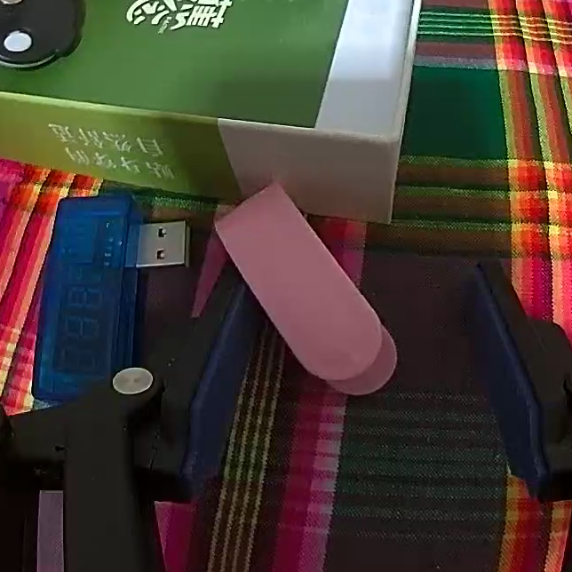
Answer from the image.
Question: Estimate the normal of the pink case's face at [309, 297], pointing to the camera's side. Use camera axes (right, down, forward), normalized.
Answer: x=-0.17, y=-0.32, z=-0.93

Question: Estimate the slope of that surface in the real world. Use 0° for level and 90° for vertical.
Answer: 4°

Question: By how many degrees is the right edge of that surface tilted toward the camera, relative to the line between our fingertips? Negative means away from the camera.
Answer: 4

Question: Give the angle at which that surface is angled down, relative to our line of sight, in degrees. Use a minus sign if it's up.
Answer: -18

